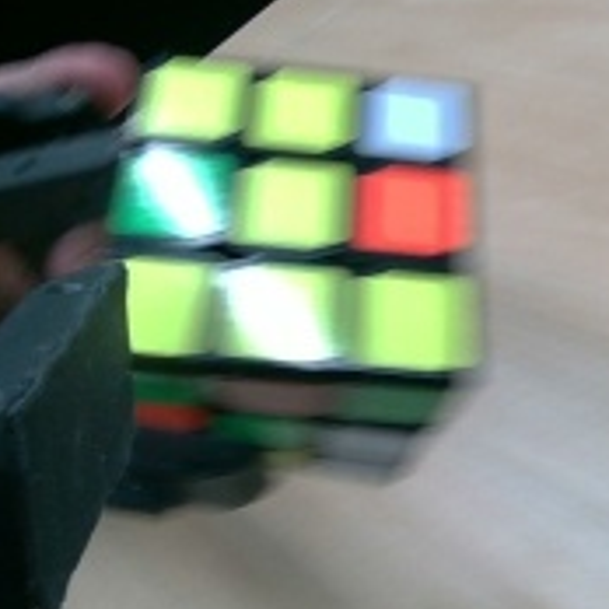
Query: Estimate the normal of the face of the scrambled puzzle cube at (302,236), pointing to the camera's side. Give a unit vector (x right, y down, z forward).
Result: x=-0.01, y=-0.46, z=-0.89
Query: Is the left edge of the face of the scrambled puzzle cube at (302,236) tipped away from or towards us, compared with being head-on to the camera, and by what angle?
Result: Away from us by 1 degree.
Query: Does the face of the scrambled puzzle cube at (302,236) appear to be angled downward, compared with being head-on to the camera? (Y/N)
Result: N
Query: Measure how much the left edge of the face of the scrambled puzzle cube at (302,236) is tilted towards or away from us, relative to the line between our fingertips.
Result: 0 degrees.
